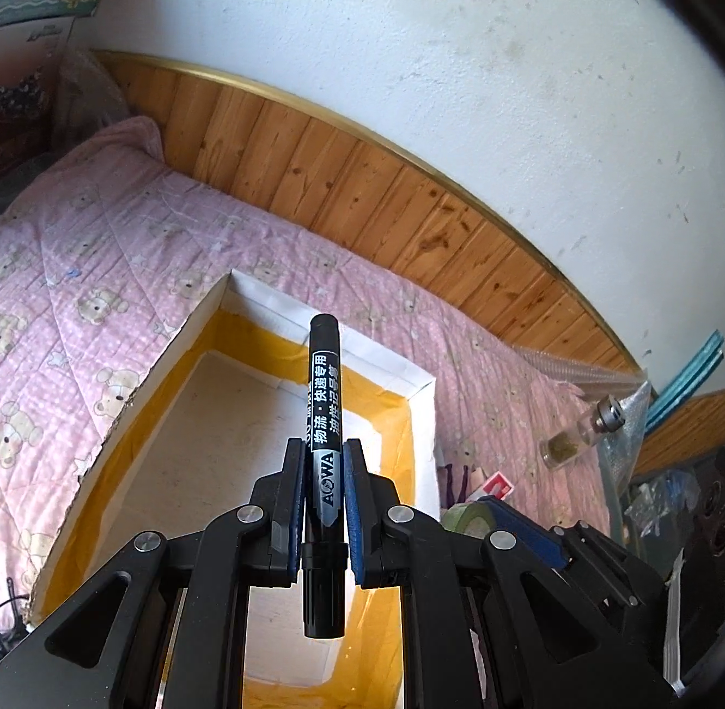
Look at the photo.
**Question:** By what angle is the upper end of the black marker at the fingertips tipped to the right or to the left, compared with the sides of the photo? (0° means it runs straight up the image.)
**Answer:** 0 degrees

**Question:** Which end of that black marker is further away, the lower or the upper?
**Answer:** Upper

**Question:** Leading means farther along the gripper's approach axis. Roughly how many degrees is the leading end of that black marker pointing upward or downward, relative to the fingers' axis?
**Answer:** 38 degrees up

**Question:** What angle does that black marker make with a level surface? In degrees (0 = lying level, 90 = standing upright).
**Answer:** 2 degrees

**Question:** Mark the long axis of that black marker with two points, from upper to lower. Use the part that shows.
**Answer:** 323,314 and 323,638

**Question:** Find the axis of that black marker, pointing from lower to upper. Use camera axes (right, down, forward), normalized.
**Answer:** [-0.07, -0.79, 0.61]

